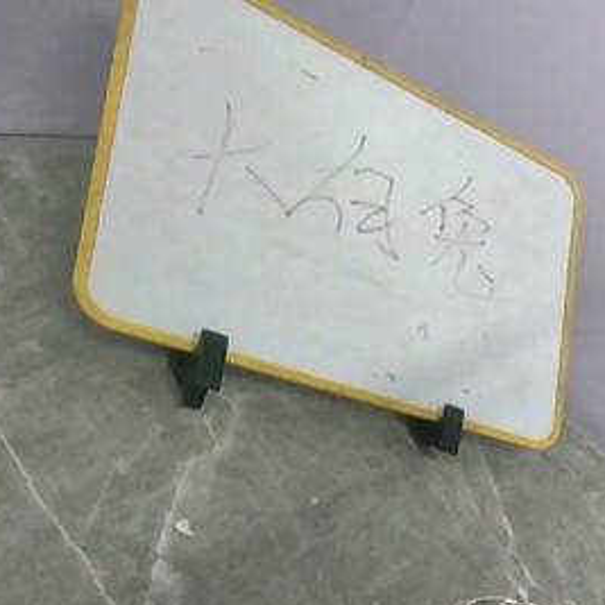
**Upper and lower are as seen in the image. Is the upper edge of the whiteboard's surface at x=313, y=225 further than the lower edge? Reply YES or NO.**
YES

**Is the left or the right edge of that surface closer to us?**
Left.

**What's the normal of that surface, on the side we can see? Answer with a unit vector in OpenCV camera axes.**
(0.39, -0.28, -0.88)

